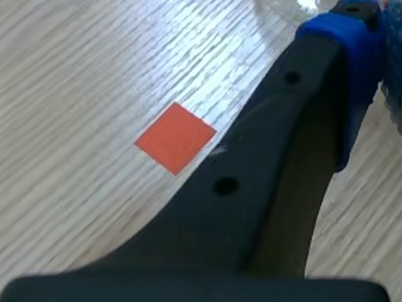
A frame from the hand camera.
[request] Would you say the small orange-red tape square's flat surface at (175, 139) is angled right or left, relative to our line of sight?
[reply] Left.
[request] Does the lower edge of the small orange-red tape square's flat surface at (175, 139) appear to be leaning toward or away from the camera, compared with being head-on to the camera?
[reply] Toward.
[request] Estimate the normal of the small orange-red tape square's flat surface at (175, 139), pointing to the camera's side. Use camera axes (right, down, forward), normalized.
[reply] [-0.16, -0.33, -0.93]
